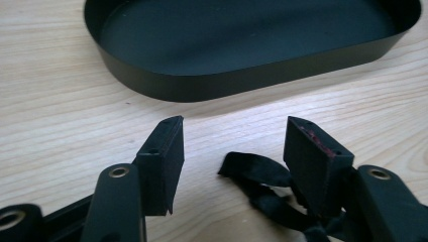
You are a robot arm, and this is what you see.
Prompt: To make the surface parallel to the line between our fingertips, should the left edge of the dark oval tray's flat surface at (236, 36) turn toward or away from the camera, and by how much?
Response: Turn it 4 degrees away from the camera

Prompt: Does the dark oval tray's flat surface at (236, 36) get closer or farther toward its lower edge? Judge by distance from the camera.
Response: Closer

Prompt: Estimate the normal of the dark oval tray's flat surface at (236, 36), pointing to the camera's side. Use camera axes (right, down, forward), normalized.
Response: (0.06, -0.49, -0.87)

